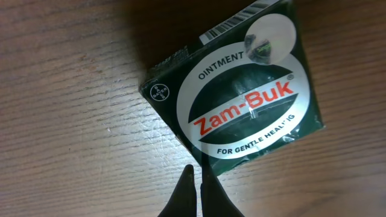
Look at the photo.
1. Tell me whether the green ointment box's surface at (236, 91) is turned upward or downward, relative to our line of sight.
Downward
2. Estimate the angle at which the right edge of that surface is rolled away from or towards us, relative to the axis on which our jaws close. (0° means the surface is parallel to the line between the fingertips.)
0 degrees
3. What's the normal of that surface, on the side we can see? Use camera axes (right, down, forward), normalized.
(0.01, 0.37, -0.93)
